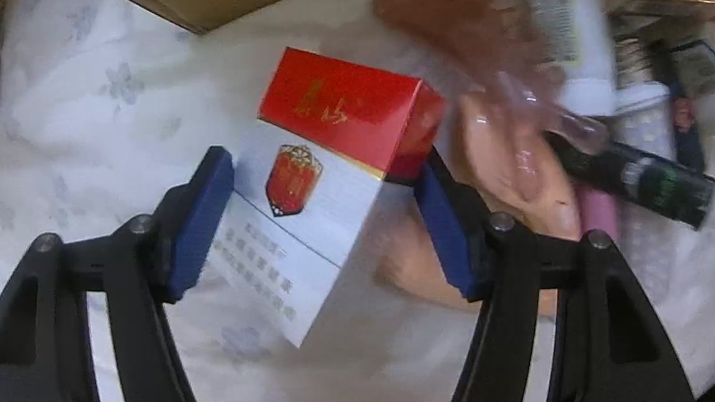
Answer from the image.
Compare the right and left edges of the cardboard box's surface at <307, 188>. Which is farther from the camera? the left edge
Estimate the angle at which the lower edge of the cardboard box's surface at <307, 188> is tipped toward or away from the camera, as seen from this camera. toward the camera by 6°
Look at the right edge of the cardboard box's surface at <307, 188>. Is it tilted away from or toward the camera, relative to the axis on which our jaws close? toward the camera
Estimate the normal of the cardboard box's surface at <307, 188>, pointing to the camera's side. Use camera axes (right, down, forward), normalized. [-0.47, -0.04, -0.88]
